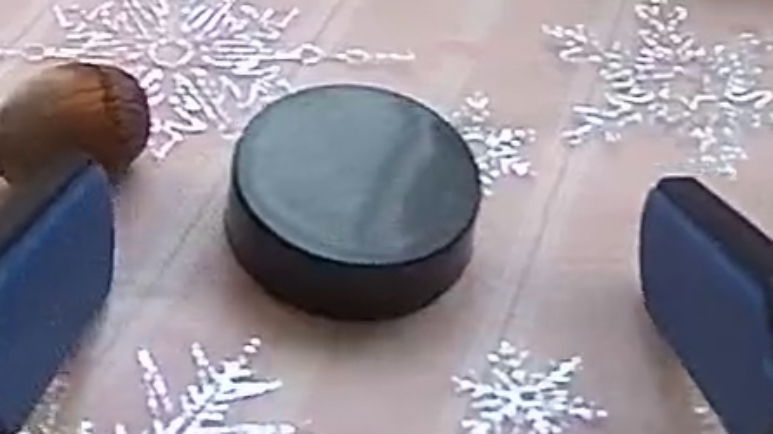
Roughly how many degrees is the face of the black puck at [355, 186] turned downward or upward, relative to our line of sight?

Up by 45 degrees

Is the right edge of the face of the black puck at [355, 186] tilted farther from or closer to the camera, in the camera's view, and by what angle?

Farther by 7 degrees

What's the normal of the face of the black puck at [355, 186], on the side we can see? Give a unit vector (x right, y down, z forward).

x=0.10, y=-0.69, z=-0.72

